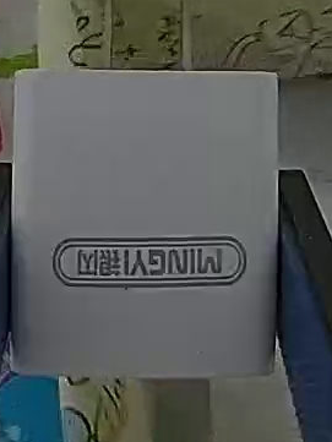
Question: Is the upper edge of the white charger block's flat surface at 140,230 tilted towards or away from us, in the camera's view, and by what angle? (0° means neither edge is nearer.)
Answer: 0 deg

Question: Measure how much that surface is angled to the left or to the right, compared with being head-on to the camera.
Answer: 0 deg

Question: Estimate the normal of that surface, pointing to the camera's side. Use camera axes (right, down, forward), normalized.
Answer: (0.03, -0.01, -1.00)

